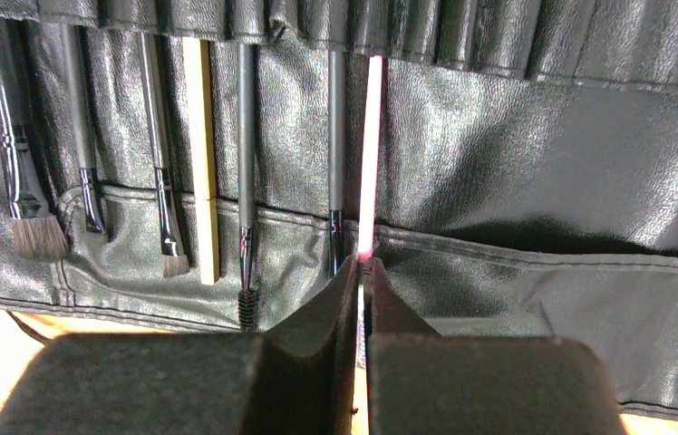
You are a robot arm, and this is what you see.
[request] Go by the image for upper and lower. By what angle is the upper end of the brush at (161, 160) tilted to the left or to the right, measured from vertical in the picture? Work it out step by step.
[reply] Ends: upper (147, 34); lower (174, 276)
Result: 7° left
